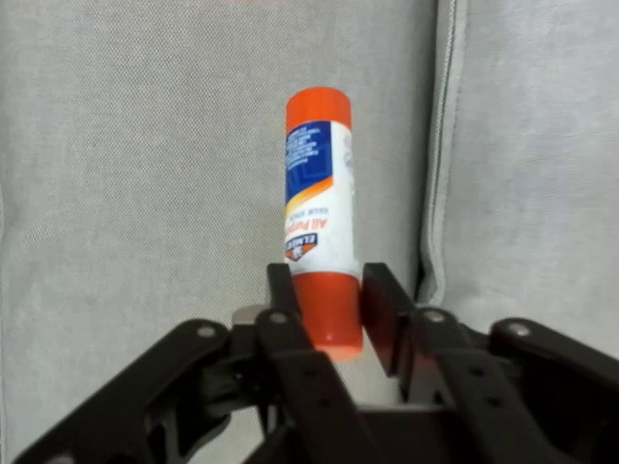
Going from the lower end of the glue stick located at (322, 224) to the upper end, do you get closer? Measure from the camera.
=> nope
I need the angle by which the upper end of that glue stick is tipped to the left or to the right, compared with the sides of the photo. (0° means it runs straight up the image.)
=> 4 degrees left
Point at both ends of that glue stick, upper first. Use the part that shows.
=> (313, 87) and (330, 360)
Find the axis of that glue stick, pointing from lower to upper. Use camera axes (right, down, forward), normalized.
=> (-0.05, -0.92, 0.38)
